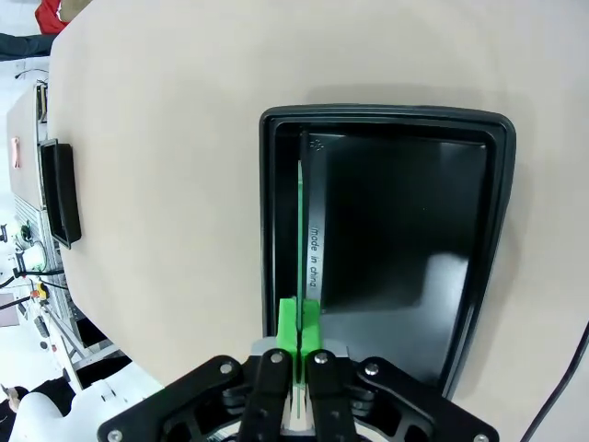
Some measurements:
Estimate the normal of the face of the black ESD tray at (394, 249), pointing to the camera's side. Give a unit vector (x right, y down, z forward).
[-0.56, 0.21, -0.81]
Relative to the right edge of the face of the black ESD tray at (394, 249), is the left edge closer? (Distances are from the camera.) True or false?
False.
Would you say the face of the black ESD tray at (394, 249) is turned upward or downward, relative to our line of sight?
Down.
